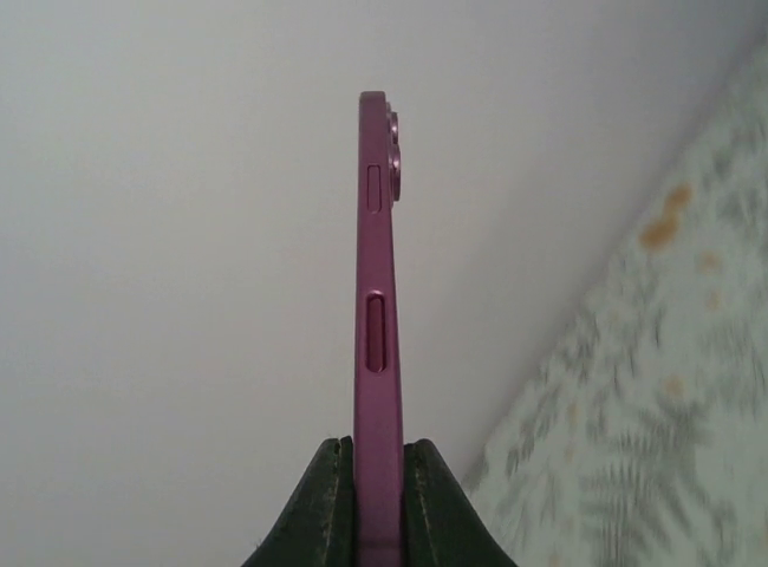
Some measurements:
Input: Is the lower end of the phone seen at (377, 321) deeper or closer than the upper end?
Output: Closer.
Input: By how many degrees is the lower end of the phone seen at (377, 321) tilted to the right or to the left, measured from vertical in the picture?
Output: 0 degrees.
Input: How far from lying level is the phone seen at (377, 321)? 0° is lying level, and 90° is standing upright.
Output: 9 degrees.
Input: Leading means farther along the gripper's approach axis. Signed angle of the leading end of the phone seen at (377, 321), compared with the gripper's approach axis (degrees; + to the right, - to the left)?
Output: 0
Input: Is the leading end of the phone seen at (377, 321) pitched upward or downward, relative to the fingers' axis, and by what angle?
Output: Up by 26 degrees.
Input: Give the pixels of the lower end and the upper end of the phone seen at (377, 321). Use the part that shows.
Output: (378, 566) and (376, 91)
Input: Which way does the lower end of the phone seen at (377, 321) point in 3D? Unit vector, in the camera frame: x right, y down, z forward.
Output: (0.01, 0.78, -0.62)
